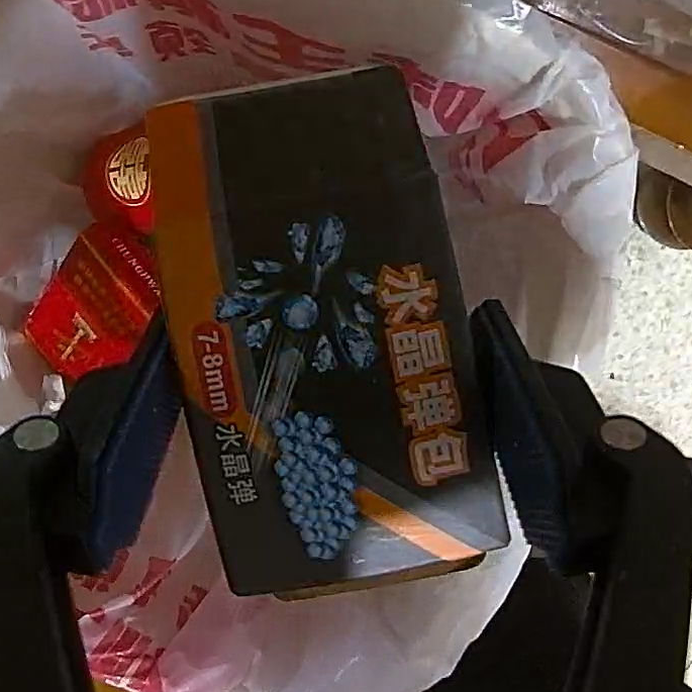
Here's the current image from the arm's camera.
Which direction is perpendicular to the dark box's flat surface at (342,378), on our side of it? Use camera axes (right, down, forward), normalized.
[0.04, 0.07, -1.00]
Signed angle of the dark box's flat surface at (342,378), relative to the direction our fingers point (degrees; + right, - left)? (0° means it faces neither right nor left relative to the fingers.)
1
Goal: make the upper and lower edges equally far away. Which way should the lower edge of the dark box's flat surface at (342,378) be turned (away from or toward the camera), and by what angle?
Turn it 7 degrees toward the camera.
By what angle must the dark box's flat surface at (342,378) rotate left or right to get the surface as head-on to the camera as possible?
Turn it 2 degrees left.
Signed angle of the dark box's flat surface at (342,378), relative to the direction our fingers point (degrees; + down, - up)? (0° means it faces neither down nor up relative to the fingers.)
-28
